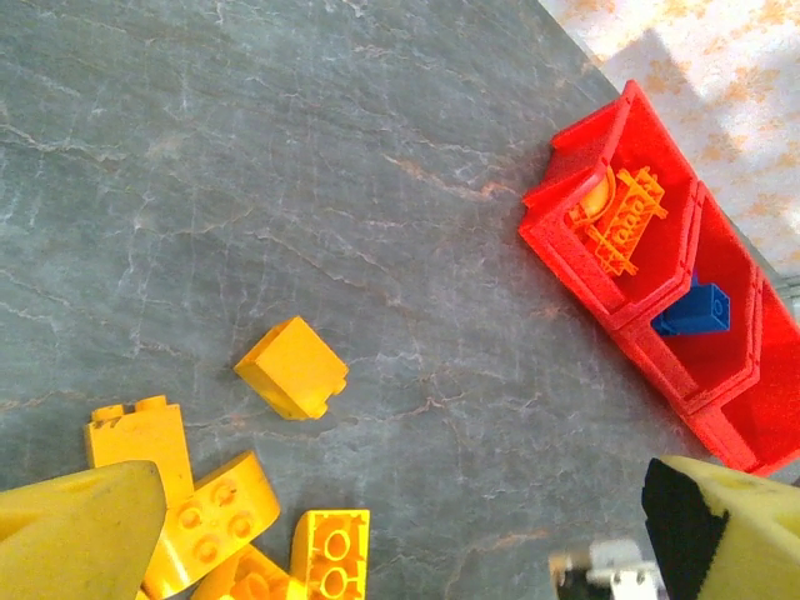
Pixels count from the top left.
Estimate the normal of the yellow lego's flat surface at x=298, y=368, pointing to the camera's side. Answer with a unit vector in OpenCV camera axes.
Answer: (0.60, -0.23, -0.77)
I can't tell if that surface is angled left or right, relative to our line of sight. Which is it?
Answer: Right
